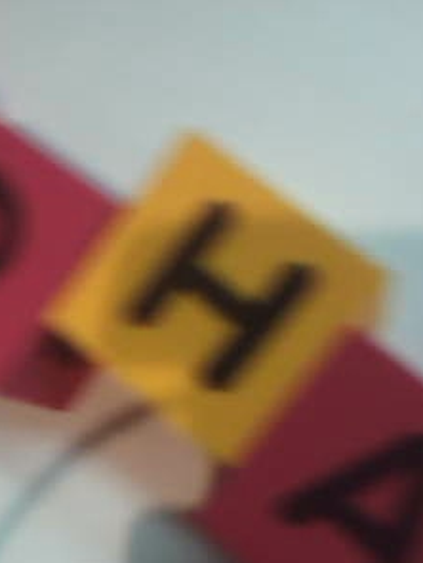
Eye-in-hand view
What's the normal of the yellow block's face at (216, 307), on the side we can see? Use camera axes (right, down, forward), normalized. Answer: (-0.16, -0.24, -0.96)
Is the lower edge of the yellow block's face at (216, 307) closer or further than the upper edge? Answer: Closer.
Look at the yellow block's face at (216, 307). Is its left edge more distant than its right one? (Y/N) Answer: Y
